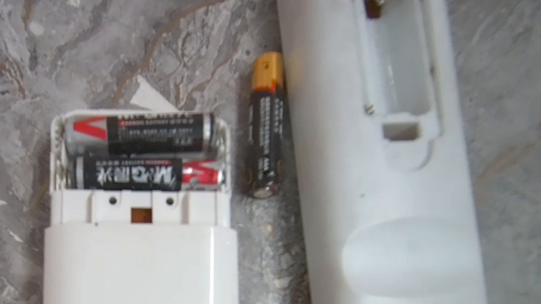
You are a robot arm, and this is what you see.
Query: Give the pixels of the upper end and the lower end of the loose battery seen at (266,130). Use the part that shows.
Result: (271,51) and (261,198)
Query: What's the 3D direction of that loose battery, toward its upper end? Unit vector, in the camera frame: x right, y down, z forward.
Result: [0.00, -0.88, 0.48]
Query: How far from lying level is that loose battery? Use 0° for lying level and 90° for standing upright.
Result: 0°.
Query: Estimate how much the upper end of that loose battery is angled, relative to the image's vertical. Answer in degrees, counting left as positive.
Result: -4
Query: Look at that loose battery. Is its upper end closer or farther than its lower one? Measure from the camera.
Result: Farther.
